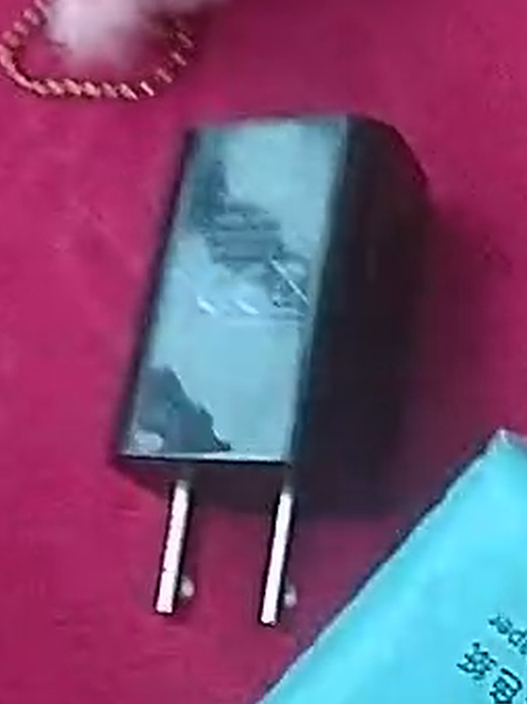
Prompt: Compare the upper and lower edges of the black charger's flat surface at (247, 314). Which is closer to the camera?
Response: Lower.

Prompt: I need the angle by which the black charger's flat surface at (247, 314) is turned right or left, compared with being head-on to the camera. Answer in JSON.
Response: {"direction": "left", "degrees": 26}

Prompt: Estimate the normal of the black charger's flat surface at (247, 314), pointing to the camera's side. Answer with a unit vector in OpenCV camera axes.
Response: (-0.39, -0.37, -0.84)

